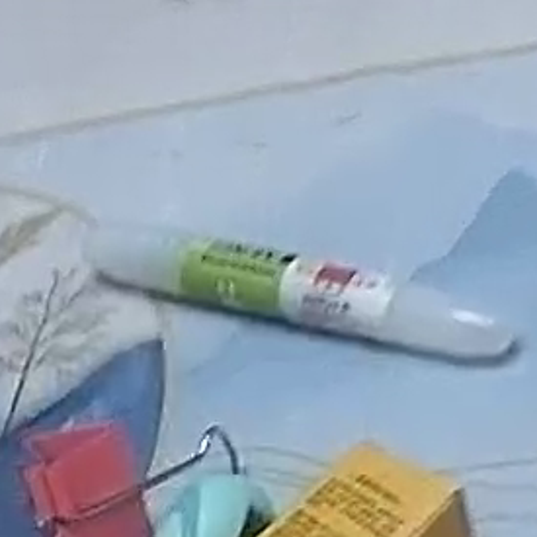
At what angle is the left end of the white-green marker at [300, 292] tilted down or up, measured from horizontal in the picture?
up by 13°

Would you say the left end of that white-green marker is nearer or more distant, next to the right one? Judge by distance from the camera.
more distant

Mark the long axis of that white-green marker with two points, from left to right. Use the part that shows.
[87, 241] and [513, 342]

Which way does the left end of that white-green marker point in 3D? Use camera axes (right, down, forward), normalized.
(-0.83, -0.19, 0.52)

